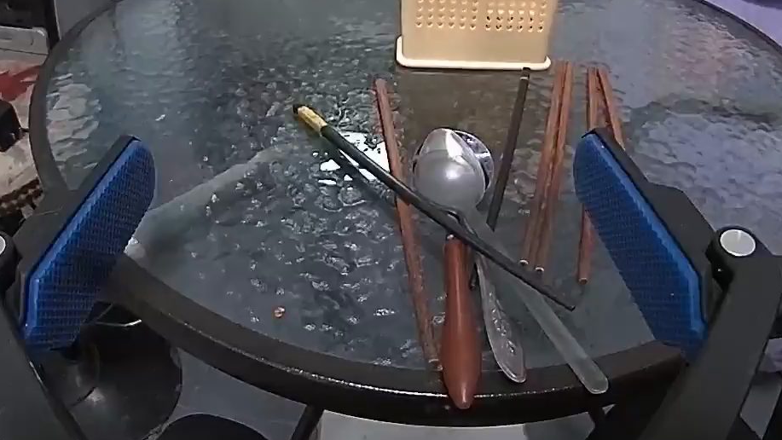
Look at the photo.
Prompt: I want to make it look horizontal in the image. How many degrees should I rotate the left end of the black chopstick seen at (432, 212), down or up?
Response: Turn it 35° down.

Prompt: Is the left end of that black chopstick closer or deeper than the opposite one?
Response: Deeper.

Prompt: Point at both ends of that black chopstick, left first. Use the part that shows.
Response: (295, 107) and (575, 306)

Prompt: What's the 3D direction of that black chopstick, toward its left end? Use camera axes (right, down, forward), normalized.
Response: (-0.62, -0.52, 0.58)

